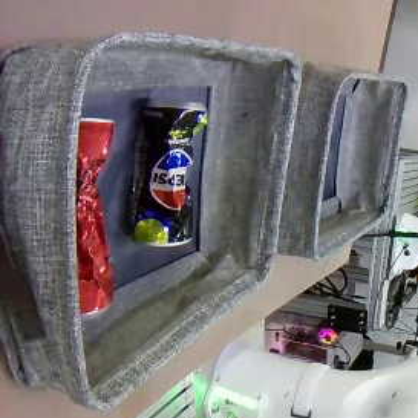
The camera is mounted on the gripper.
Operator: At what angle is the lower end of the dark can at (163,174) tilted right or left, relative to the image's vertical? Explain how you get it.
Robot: Ends: lower (161,245); upper (169,102)
Result: Left by 3 degrees.
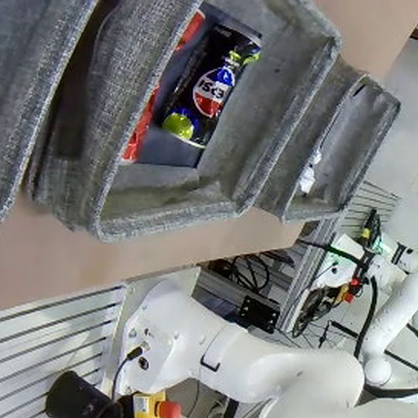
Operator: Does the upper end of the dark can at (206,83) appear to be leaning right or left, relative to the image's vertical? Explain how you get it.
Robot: Ends: upper (238,30); lower (177,137)
Result: Right.
